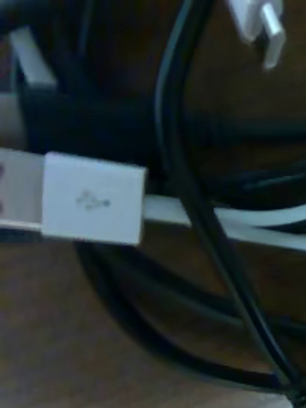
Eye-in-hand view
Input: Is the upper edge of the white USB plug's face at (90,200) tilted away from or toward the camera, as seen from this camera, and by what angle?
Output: toward the camera by 8°
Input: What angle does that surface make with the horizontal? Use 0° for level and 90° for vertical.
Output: 10°
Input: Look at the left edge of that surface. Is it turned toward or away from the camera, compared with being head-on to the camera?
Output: away from the camera
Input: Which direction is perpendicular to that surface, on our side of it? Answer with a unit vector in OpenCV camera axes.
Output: [-0.15, 0.13, -0.98]
